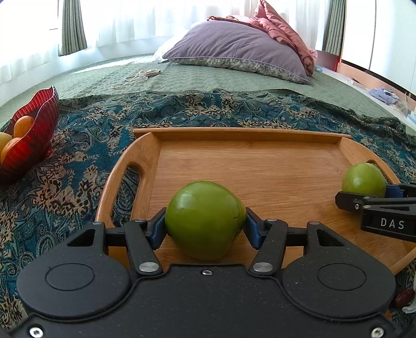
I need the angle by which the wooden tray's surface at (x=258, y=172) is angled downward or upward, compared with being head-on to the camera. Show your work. Normal (right, down, forward): x=0.04, y=-0.75, z=-0.66
Result: 49 deg up
